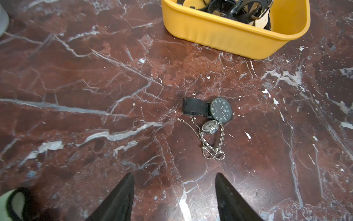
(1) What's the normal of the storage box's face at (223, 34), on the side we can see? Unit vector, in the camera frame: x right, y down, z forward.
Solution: (-0.25, 0.96, -0.10)
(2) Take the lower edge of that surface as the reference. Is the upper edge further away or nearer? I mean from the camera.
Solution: nearer
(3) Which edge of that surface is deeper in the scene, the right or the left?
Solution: left
